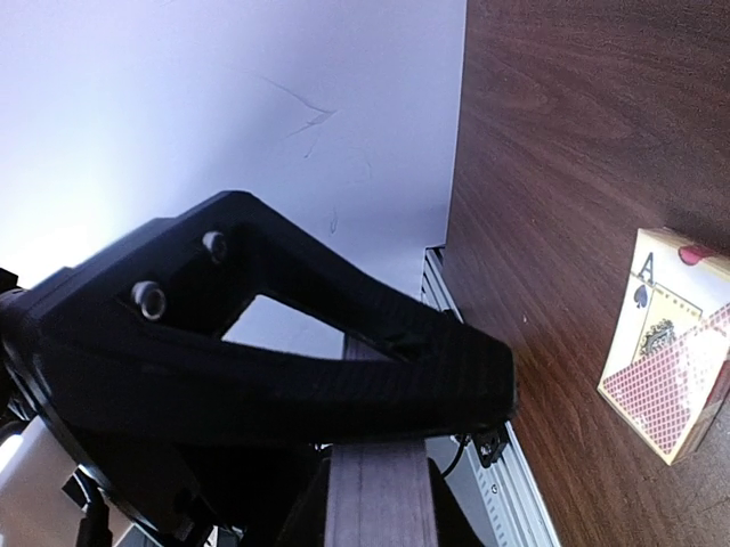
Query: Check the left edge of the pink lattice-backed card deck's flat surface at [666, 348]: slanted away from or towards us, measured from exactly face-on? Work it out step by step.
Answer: Normal (right, down, forward): [-0.99, 0.09, -0.12]
Result: away from us
